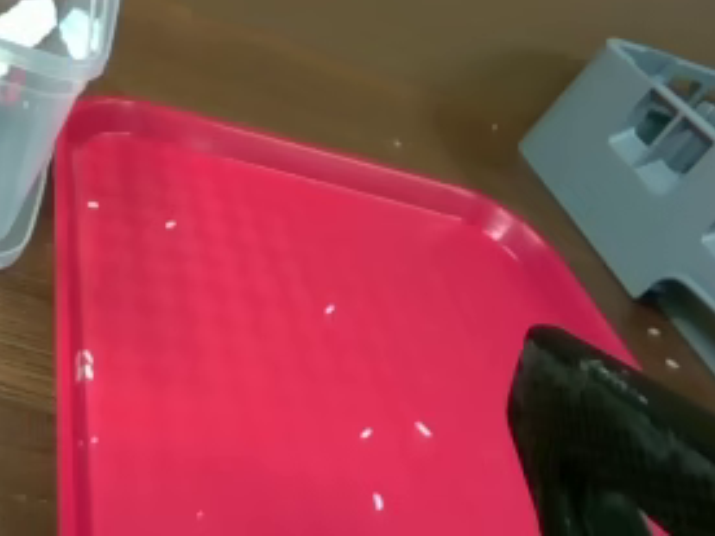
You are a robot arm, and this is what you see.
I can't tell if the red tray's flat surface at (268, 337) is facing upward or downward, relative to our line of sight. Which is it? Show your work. Normal (right, down, forward): (0.48, -0.70, -0.53)
Result: Upward
